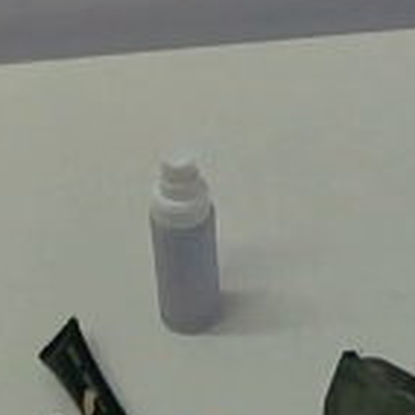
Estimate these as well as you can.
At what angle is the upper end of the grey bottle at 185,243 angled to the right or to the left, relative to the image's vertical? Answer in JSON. {"direction": "left", "degrees": 5}
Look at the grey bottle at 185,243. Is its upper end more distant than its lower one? no
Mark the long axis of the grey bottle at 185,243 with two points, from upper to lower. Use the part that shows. 177,155 and 192,332
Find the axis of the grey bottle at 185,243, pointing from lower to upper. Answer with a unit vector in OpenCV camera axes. x=-0.05, y=-0.78, z=-0.62
